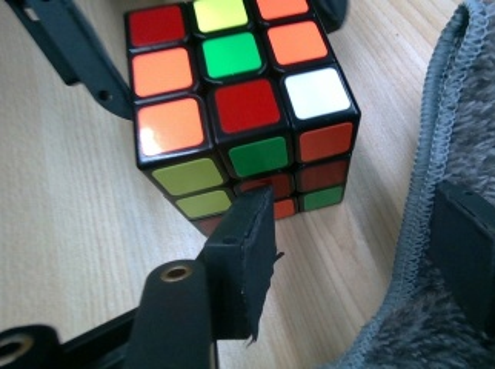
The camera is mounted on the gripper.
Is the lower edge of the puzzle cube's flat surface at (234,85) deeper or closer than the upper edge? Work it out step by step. Normal (right, down, forward): [-0.20, -0.44, -0.87]
Result: closer
